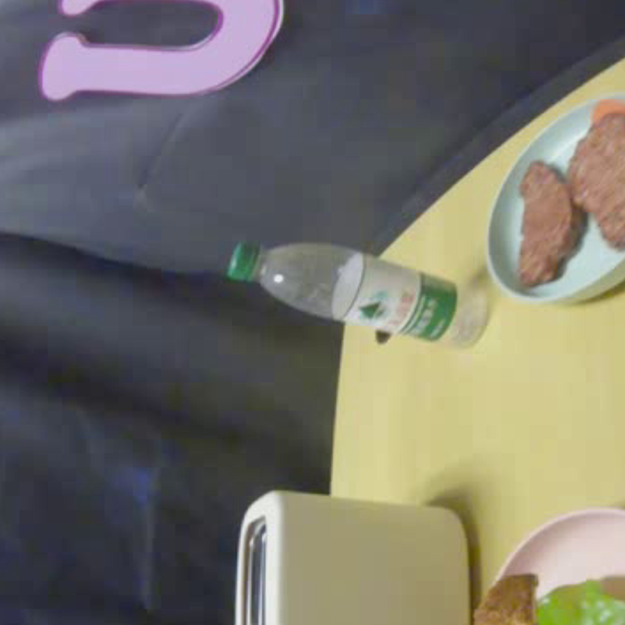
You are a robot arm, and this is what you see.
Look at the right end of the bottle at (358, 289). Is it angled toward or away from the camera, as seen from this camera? away
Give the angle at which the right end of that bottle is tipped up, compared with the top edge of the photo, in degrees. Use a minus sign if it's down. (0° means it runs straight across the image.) -15
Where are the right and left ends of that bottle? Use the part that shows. (483, 326) and (231, 258)
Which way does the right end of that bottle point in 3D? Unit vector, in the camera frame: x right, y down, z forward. x=0.95, y=0.28, z=0.16
